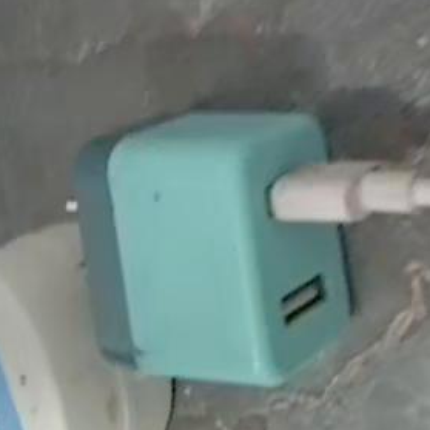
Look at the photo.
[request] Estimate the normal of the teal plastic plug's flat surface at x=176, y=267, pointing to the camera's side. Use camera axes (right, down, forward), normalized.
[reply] x=-0.66, y=0.30, z=-0.69
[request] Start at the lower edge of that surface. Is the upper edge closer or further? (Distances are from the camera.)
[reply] Closer.
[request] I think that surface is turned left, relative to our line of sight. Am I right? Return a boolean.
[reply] True
